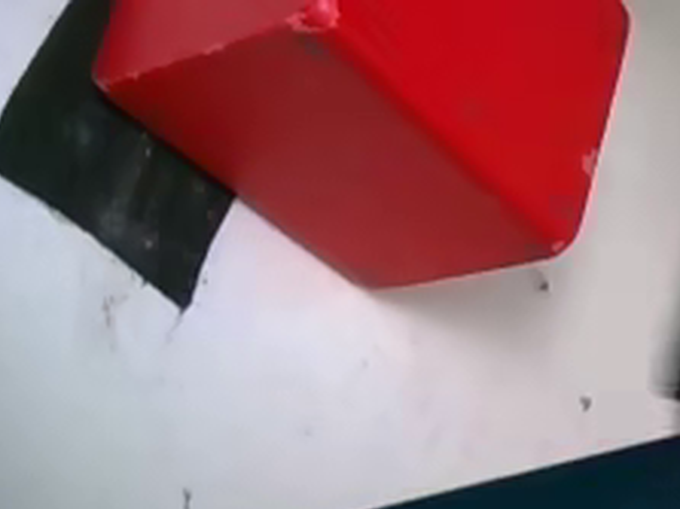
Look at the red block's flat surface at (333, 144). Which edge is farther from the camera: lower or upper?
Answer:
the lower edge
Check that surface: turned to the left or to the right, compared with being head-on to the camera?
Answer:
to the left
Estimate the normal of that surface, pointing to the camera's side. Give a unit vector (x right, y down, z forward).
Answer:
(-0.31, 0.83, -0.46)
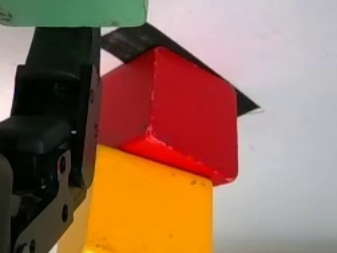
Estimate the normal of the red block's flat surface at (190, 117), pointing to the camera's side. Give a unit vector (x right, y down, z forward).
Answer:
(0.66, -0.33, -0.67)
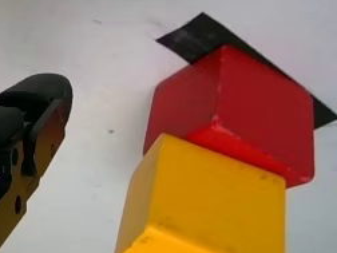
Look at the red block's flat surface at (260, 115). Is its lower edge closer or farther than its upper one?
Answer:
closer
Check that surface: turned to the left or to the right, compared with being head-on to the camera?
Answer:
to the right
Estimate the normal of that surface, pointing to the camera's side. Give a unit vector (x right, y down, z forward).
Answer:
(0.61, -0.40, -0.69)
